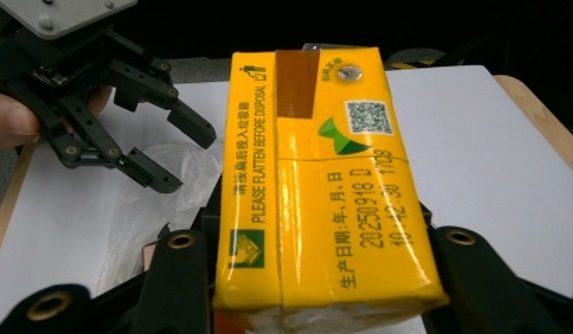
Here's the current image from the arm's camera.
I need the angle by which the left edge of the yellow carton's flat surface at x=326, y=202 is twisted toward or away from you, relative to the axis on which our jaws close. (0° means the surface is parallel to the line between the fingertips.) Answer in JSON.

{"direction": "away", "degrees": 4}

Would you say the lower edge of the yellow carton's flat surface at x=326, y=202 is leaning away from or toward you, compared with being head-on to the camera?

toward

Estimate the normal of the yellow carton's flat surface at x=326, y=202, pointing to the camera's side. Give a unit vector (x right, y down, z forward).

[-0.03, -0.48, -0.88]

